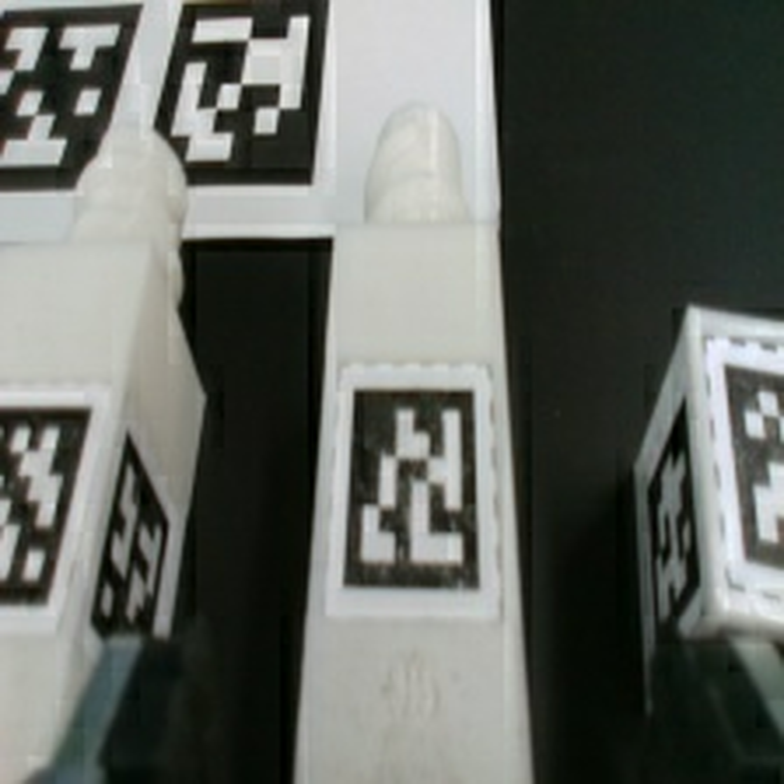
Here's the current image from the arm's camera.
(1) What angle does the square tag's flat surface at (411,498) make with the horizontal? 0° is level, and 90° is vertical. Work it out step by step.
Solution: Normal (right, down, forward): [-0.06, -0.57, -0.82]
Up: [-0.05, -0.57, -0.82]
Result: 1°
